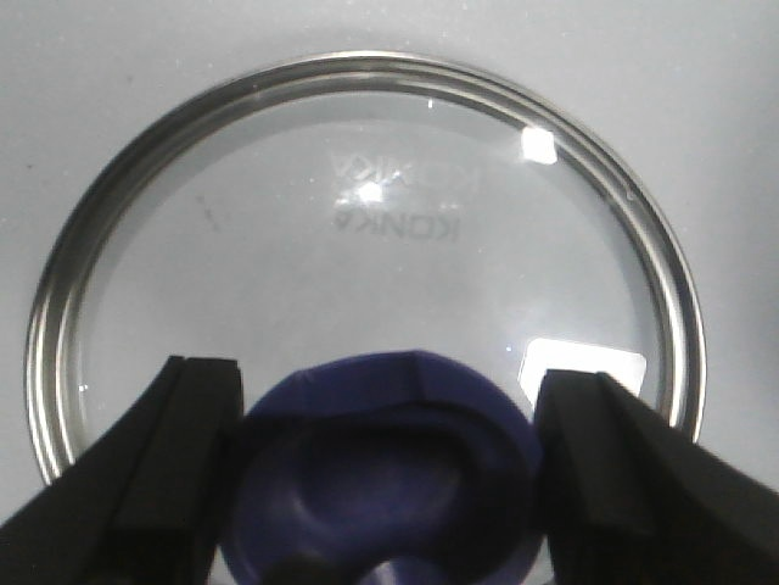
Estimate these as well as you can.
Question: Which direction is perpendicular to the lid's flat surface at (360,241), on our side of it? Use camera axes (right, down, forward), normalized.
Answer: x=0.06, y=0.25, z=-0.97

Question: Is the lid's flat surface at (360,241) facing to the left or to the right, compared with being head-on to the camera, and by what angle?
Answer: 1° right

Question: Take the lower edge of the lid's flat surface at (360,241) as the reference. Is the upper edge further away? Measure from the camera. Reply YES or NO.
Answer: NO

